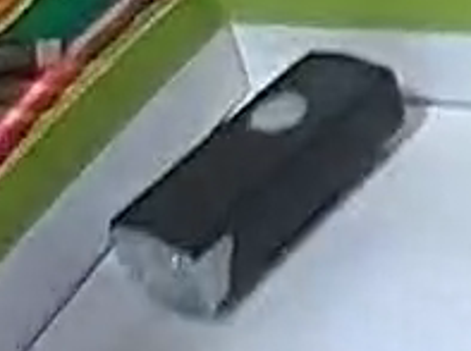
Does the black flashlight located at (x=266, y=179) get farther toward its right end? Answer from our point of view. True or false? True
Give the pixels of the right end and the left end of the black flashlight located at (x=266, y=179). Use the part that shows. (x=392, y=71) and (x=143, y=290)
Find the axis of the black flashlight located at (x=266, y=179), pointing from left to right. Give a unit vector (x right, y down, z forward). x=0.68, y=-0.57, z=0.45
